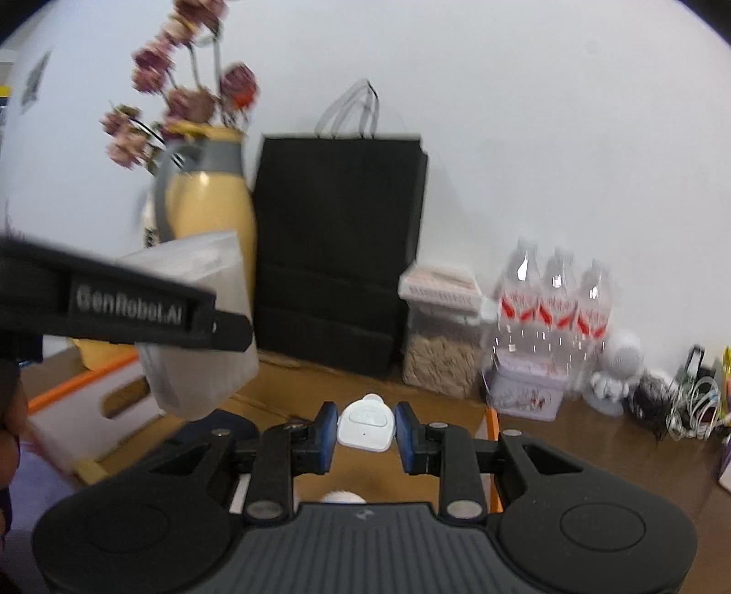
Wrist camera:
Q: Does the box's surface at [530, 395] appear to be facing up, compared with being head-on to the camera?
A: no
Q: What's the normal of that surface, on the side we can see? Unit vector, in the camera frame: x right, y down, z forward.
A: [-0.20, 0.13, -0.97]
